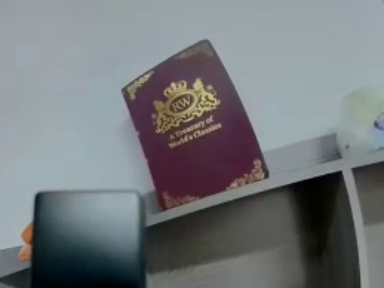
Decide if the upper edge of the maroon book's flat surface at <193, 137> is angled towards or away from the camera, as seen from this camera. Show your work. Normal (right, down, forward): (-0.29, -0.25, -0.92)
Result: Away from the camera
